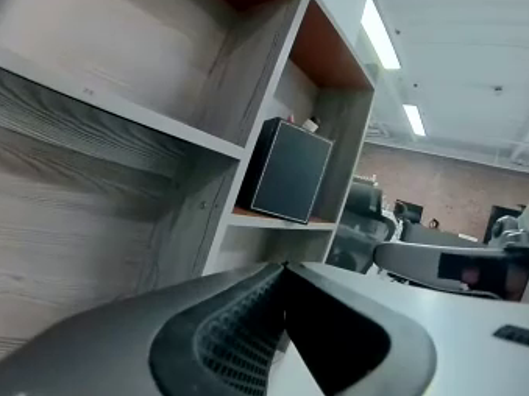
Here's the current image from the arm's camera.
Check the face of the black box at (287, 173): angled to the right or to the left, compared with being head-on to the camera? right
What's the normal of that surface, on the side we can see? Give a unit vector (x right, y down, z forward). x=0.33, y=0.21, z=-0.92
